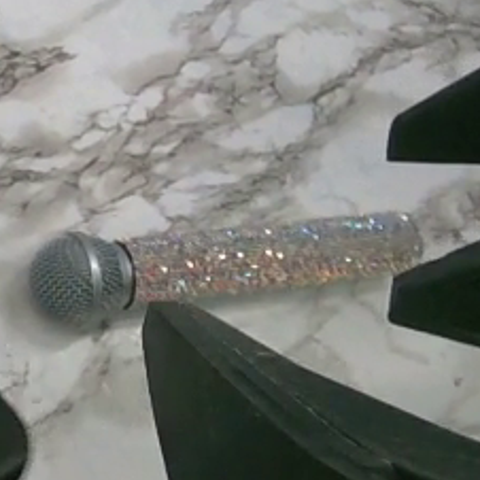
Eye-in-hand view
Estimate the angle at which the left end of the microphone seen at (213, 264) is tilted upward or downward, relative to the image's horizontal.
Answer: Down by 7°
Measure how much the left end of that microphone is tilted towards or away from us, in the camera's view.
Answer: Towards by 35°
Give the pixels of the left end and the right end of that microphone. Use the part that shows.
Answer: (30, 285) and (421, 240)
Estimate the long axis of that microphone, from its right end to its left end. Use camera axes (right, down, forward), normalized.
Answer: (-0.81, 0.09, -0.57)
